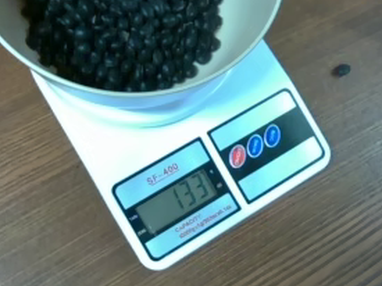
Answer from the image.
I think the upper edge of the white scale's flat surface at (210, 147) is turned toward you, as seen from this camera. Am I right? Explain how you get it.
Normal (right, down, forward): x=0.19, y=-0.16, z=-0.97
Result: no
